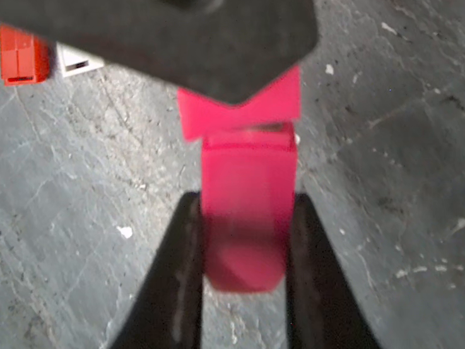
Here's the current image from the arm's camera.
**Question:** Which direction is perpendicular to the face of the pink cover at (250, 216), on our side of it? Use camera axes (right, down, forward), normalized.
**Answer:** x=-0.03, y=0.65, z=-0.76

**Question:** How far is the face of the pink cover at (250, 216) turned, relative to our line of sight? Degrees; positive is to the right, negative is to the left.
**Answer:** 0

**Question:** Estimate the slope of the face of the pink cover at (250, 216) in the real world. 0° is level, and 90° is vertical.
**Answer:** 22°

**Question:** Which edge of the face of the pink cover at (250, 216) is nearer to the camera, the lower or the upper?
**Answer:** upper

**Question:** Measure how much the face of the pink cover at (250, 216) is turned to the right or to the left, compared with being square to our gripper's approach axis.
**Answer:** 0°

